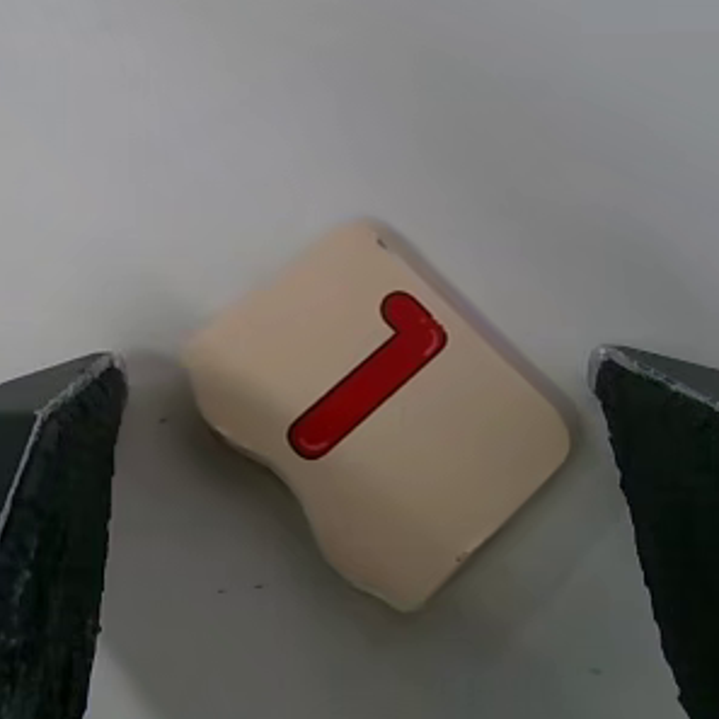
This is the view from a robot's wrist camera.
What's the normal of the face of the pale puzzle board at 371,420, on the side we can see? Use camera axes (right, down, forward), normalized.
x=0.08, y=-0.37, z=-0.93
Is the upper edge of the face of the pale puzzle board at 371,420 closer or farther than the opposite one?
farther
